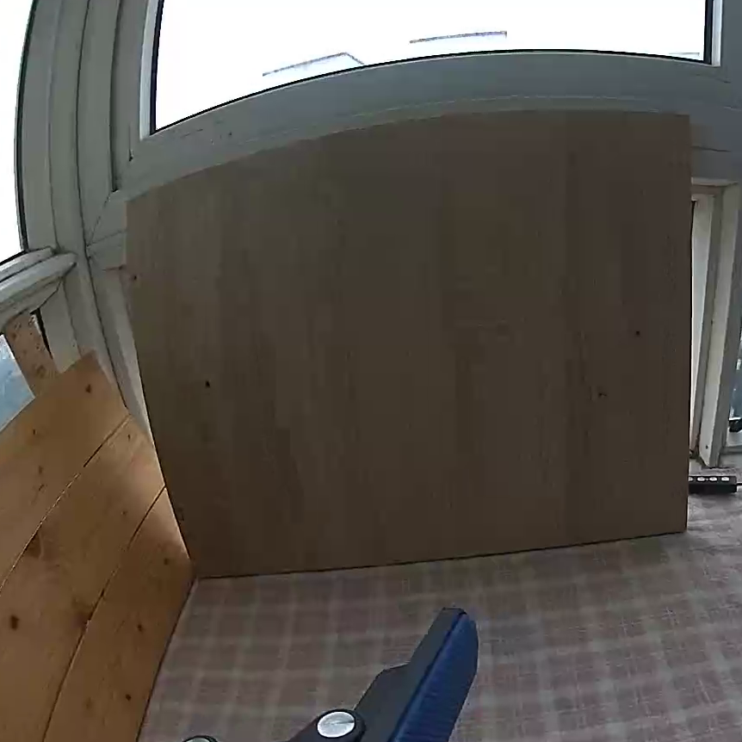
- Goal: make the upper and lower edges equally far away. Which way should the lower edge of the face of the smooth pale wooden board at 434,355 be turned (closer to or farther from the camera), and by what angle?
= Turn it closer to the camera by 9°
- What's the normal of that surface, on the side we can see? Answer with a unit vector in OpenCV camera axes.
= [-0.23, 0.19, -0.96]
